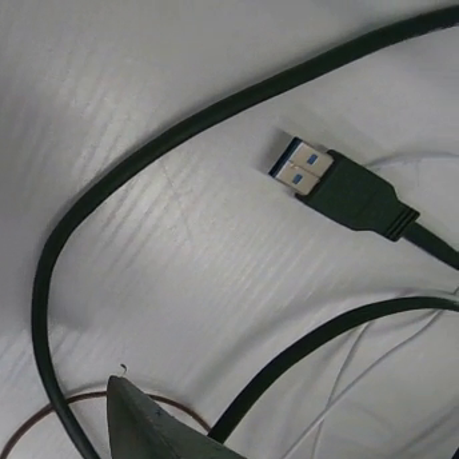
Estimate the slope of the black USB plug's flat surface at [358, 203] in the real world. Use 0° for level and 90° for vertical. 7 degrees
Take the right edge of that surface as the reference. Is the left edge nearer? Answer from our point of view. Yes
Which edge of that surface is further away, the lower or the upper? Lower
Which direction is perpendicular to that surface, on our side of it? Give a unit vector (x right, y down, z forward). (0.38, 0.39, -0.84)
